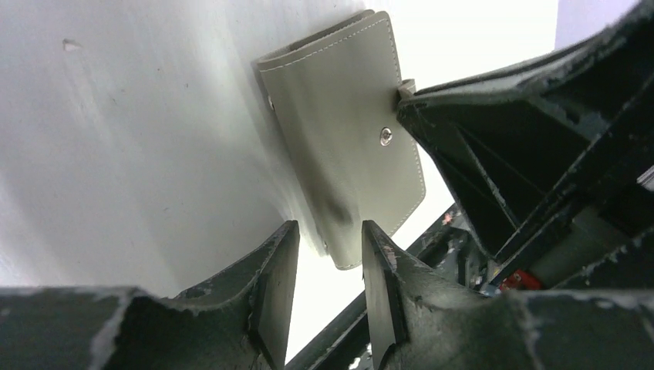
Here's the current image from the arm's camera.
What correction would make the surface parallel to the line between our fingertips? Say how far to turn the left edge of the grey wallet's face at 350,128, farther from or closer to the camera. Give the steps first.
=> Normal (right, down, forward): [0.65, 0.21, -0.73]
Line between the fingertips: [1.00, -0.01, -0.01]
Result: turn it farther from the camera by 41 deg
